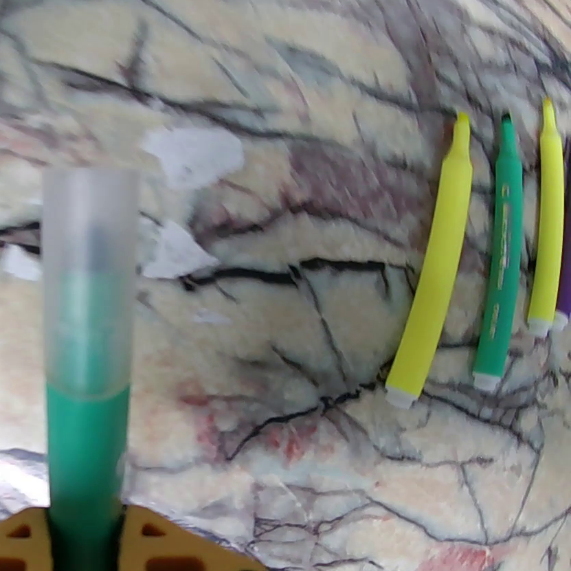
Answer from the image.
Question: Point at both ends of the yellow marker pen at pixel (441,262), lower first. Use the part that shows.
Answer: (395,406) and (462,113)

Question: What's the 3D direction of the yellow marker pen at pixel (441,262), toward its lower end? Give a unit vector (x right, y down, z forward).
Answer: x=-0.34, y=0.94, z=-0.10

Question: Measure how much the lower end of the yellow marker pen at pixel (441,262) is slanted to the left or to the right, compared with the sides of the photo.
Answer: To the left by 13 degrees.

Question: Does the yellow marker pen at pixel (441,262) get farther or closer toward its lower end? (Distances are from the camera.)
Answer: Closer.

